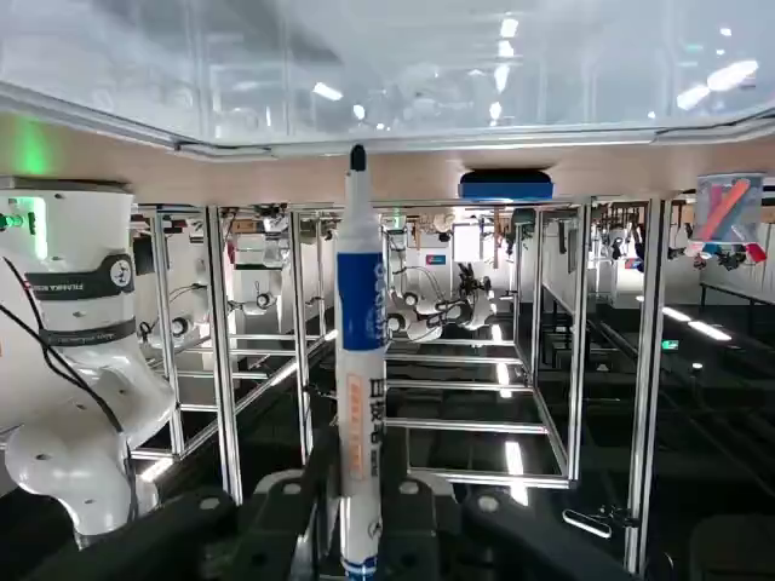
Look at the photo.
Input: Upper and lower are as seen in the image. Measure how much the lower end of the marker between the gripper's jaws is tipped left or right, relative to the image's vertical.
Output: 0°
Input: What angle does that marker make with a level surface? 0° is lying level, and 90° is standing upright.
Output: 88°
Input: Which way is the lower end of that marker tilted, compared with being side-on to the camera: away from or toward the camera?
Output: away
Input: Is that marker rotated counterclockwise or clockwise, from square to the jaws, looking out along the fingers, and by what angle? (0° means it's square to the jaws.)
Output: clockwise by 1°
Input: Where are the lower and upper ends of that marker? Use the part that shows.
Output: (359, 580) and (361, 145)
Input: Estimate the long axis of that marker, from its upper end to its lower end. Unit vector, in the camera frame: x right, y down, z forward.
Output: x=-0.01, y=0.99, z=0.14
